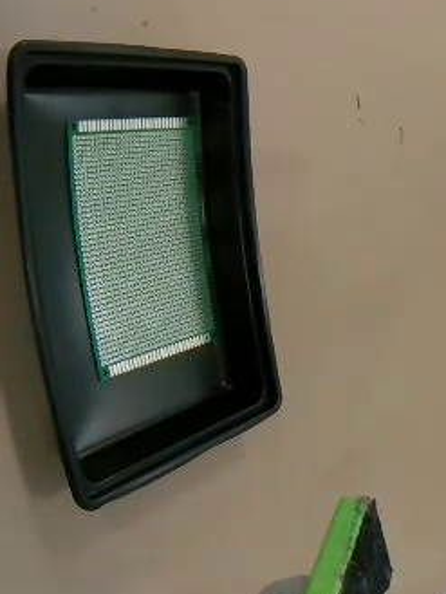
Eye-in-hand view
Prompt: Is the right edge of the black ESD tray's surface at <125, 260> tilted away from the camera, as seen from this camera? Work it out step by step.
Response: Normal (right, down, forward): x=0.66, y=0.00, z=-0.75
Result: Yes.

